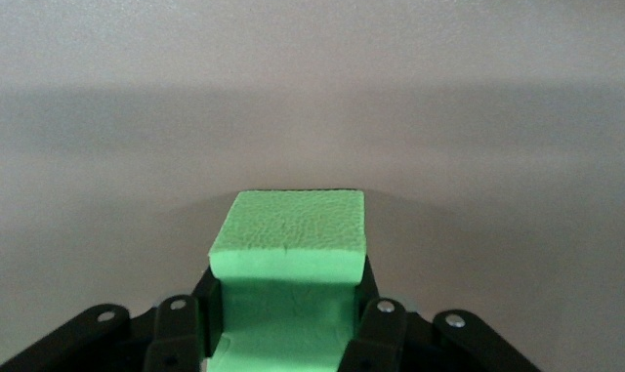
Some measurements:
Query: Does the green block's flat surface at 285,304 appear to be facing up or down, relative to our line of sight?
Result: down
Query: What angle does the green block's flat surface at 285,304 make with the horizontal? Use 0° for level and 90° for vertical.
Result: 5°
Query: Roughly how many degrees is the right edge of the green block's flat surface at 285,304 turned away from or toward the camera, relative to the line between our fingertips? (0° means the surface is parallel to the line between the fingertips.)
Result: toward by 3°
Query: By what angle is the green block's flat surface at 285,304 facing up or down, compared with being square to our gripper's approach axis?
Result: down by 6°
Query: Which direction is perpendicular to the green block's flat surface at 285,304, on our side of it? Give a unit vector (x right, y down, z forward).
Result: (-0.07, 0.30, -0.95)
